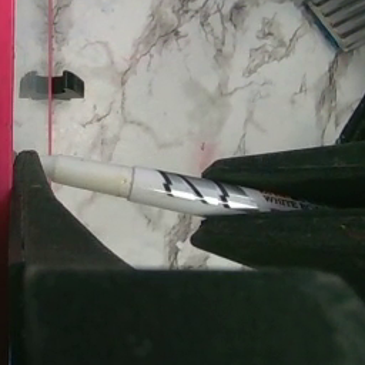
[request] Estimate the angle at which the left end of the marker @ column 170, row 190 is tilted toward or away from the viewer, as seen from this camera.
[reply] Toward by 8°
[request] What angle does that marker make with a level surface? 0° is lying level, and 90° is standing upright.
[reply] 28°
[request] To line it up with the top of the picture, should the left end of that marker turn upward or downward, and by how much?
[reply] Turn it down by 9°
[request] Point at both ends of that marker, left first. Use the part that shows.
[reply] column 40, row 169 and column 318, row 213
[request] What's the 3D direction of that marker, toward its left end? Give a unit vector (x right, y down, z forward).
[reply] [-0.98, -0.14, -0.14]
